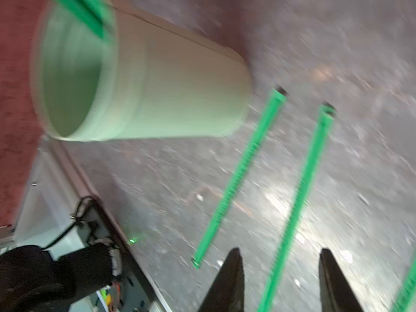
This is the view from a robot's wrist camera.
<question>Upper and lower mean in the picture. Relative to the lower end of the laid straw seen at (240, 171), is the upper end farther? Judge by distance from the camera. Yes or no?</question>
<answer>no</answer>
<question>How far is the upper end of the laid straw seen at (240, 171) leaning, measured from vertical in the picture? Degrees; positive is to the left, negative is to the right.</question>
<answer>-26</answer>
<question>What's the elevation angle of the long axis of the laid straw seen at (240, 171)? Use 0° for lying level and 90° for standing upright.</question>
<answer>1 deg</answer>
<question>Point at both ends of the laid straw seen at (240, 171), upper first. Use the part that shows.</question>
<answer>(280, 90) and (193, 266)</answer>
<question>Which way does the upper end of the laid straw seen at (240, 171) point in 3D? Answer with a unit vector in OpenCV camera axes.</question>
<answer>[0.39, -0.82, -0.41]</answer>
